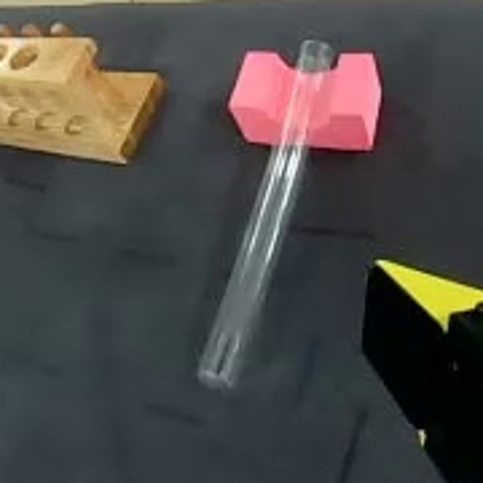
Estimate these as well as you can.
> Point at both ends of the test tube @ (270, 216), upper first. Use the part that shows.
(318, 41) and (213, 387)
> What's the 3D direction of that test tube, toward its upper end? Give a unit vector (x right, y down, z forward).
[0.29, -0.94, 0.18]
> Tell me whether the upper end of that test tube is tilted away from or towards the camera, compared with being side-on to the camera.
Away from the camera.
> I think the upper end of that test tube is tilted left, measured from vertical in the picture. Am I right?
No.
